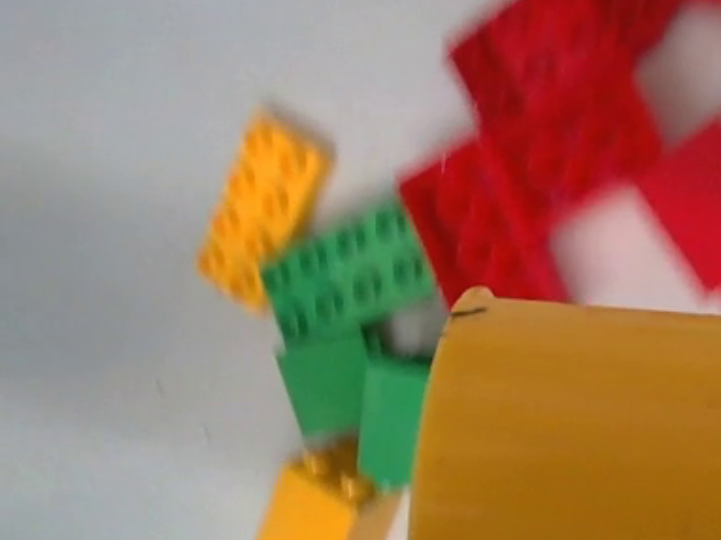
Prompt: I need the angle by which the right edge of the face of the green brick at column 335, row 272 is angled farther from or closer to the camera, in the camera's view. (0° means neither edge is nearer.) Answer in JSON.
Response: {"direction": "closer", "degrees": 36}

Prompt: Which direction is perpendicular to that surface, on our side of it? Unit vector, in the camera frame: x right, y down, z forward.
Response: (-0.56, 0.04, -0.82)

